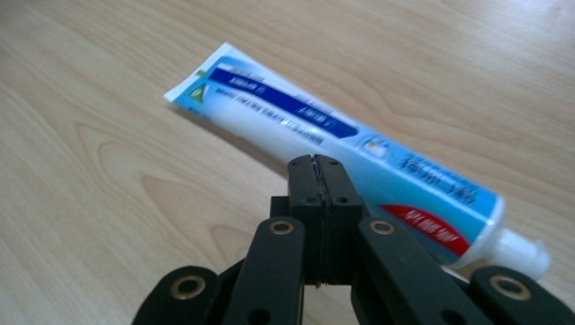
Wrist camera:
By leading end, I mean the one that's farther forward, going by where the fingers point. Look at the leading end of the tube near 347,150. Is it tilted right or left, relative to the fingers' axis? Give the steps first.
Ends: left 183,56; right 549,267
Axis, right to left (right, down, forward): [-0.75, -0.50, 0.43]
Fingers: [-0.01, -0.31, 0.95]
Result: left
